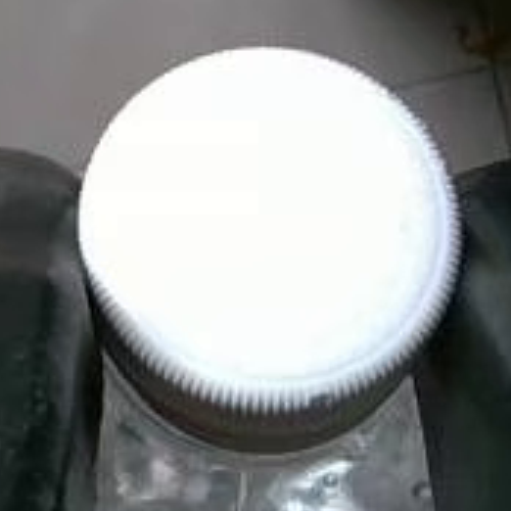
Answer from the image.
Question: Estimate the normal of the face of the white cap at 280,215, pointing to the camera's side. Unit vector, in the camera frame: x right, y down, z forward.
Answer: (-0.01, -0.43, -0.90)

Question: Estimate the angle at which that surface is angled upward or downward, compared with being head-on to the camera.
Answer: 27 degrees up

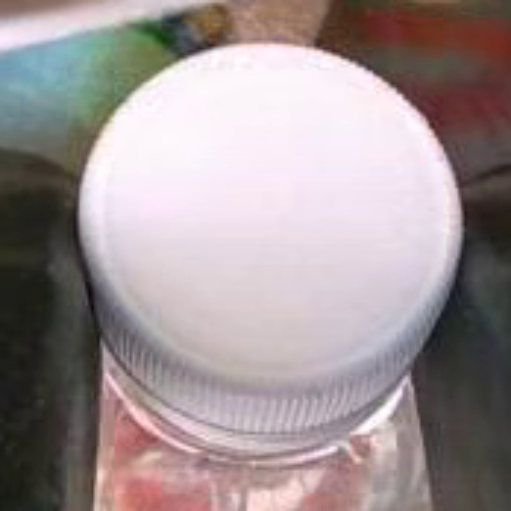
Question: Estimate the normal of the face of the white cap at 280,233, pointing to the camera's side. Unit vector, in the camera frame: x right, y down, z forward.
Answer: (0.07, -0.31, -0.95)

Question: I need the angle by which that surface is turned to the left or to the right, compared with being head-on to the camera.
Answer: 5 degrees right

